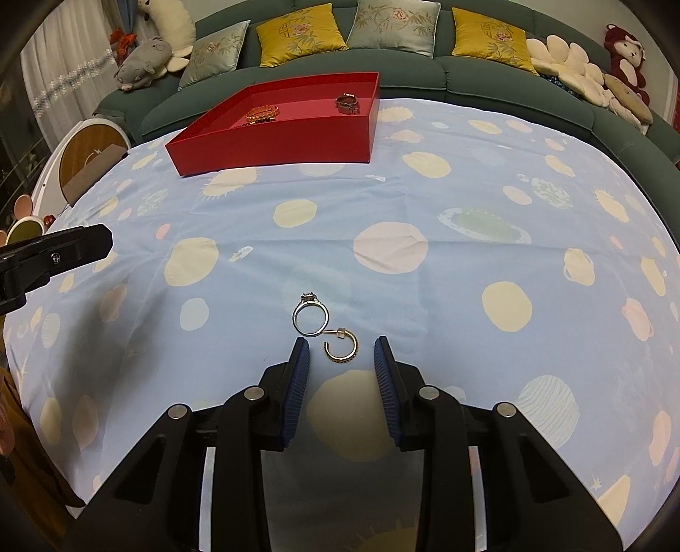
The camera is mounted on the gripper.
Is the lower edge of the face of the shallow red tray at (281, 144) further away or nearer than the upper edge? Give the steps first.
Normal (right, down, forward): [-0.16, 0.82, -0.55]
Result: Further away.

